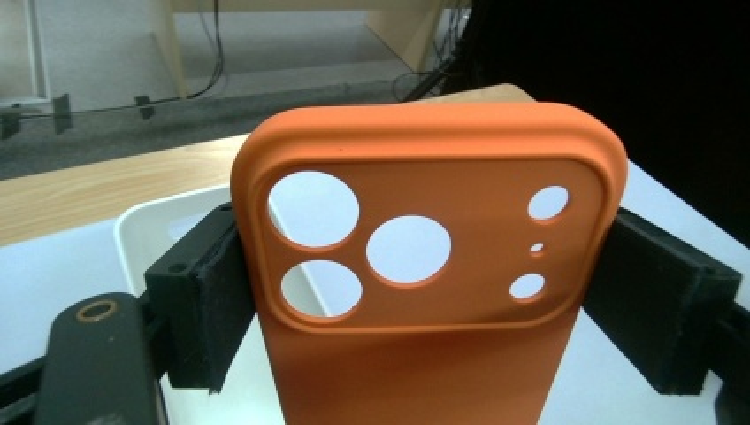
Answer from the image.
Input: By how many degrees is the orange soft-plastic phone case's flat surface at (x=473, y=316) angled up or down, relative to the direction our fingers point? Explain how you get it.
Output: Normal (right, down, forward): x=0.03, y=0.48, z=-0.87
Fingers: x=0.00, y=-0.30, z=0.95
Result: 12 degrees down
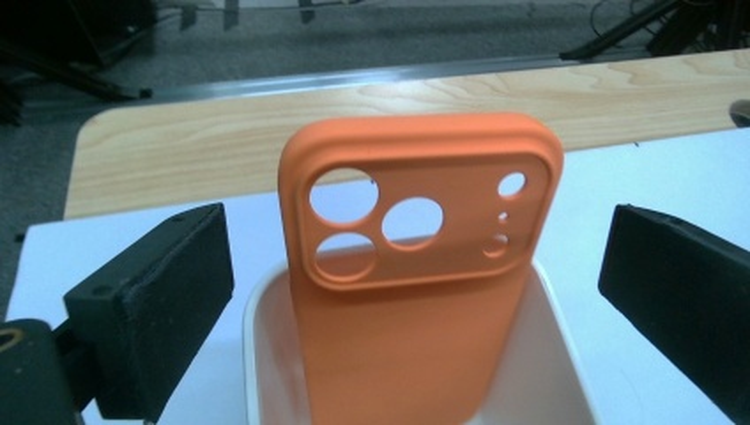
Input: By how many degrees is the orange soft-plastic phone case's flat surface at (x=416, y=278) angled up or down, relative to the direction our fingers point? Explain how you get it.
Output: Normal (right, down, forward): x=0.15, y=0.58, z=-0.80
Fingers: x=0.00, y=-0.30, z=0.95
Result: 19 degrees down
